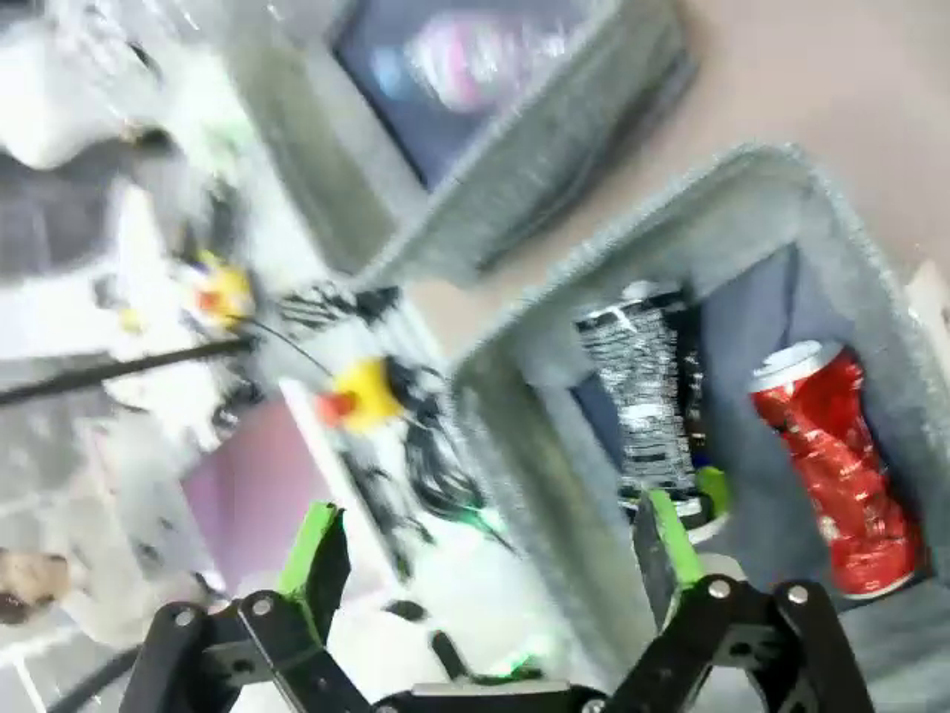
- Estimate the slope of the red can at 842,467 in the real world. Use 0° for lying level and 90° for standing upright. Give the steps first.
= Ends: lower 880,596; upper 792,343
Axis, upper to lower (right, down, forward): x=0.44, y=0.89, z=-0.12
Up: x=-0.61, y=0.17, z=-0.78
Result: 1°
